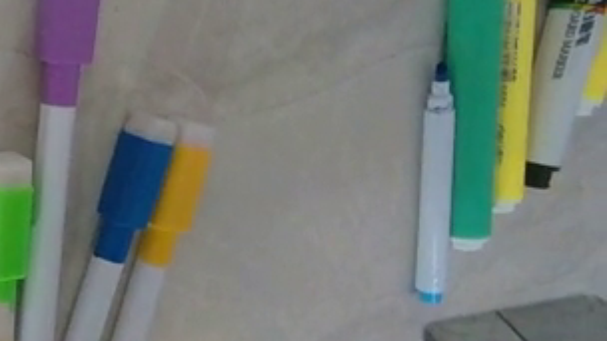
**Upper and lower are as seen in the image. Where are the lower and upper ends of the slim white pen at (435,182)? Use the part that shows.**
(429,304) and (441,60)

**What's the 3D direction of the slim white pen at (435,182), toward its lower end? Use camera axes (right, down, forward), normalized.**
(0.00, 0.94, 0.35)

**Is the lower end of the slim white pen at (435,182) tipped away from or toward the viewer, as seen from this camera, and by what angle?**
21° away

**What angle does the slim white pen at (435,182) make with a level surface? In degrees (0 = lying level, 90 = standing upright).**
0°

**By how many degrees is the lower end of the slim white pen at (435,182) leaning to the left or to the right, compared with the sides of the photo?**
3° left

